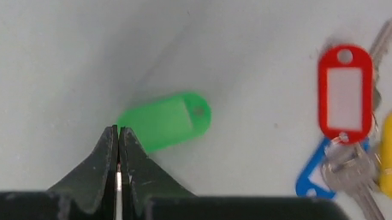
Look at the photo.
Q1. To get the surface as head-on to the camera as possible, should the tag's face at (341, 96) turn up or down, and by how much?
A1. Turn it up by 8°.

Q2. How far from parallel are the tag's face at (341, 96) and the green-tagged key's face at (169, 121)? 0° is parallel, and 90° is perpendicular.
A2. 38°.

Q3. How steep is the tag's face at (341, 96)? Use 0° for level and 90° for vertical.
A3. 36°.

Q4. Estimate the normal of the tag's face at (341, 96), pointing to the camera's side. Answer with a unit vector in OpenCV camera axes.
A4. (-0.36, 0.18, -0.91)

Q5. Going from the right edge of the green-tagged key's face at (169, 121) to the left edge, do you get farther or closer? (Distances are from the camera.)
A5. Closer.

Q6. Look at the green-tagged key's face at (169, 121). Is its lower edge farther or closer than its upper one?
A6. Farther.

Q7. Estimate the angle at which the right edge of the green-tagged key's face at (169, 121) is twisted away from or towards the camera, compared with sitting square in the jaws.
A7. Away from the camera by 5°.

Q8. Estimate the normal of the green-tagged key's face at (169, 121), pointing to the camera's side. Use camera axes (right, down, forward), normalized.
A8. (0.29, 0.13, -0.95)

